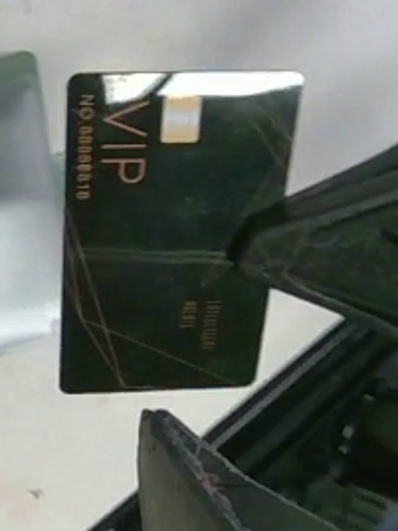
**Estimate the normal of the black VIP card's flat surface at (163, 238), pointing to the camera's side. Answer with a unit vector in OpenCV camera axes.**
(0.25, 0.42, -0.87)

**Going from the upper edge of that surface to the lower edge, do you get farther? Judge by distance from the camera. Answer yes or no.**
Yes.

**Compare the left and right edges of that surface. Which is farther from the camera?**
The right edge.

